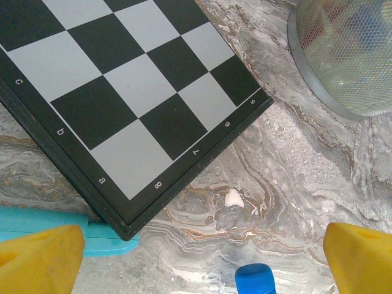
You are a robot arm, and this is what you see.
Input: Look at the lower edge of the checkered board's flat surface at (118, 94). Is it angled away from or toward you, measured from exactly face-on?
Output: Toward
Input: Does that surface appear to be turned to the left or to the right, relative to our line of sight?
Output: Right
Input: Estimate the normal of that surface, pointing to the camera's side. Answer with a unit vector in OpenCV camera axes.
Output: (0.40, -0.26, -0.88)
